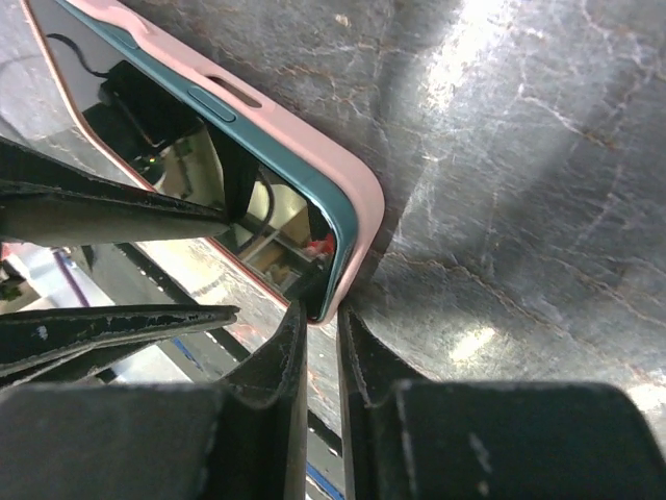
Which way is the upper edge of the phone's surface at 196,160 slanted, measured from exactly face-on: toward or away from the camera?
Toward the camera
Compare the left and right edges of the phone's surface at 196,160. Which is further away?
The left edge
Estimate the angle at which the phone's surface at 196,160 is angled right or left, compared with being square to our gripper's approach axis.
38° left
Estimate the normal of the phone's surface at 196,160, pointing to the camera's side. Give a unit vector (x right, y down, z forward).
x=-0.61, y=0.59, z=-0.52
